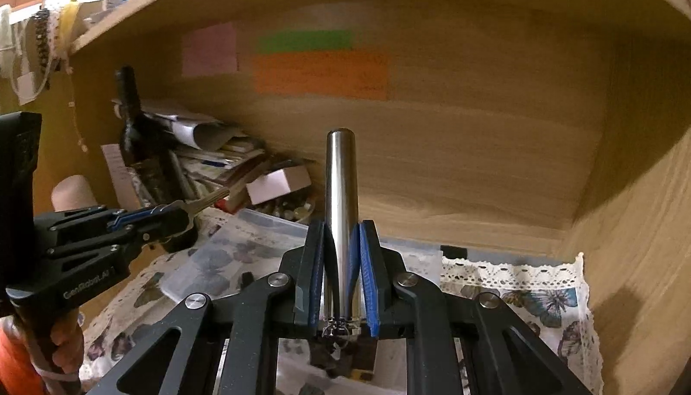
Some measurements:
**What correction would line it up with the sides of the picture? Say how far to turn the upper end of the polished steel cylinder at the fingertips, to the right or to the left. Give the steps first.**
Ends: upper x=341, y=128; lower x=342, y=329
Result: 0 deg

